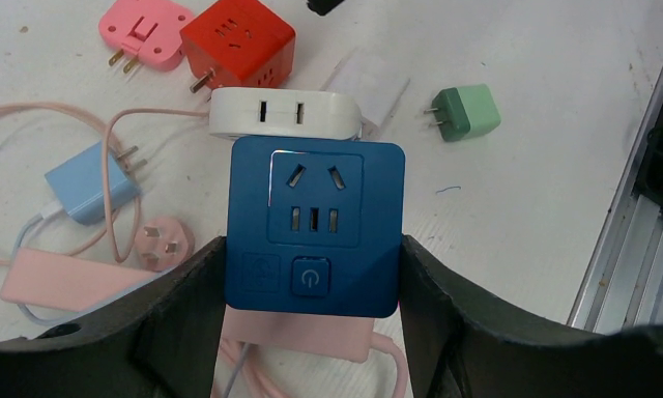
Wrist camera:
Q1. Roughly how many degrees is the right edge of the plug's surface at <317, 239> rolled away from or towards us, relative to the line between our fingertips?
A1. 4° towards us

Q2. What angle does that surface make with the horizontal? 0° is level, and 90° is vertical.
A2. 18°

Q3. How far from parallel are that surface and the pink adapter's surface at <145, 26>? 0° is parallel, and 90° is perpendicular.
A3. 17°

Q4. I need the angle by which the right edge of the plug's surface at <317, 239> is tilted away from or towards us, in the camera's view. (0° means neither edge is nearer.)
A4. 6° towards us

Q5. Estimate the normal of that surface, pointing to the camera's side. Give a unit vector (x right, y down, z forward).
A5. (-0.07, -0.04, -1.00)

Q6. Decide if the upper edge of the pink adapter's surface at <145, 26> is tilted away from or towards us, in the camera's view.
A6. away from us

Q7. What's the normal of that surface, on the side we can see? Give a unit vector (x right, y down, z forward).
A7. (0.15, -0.23, -0.96)

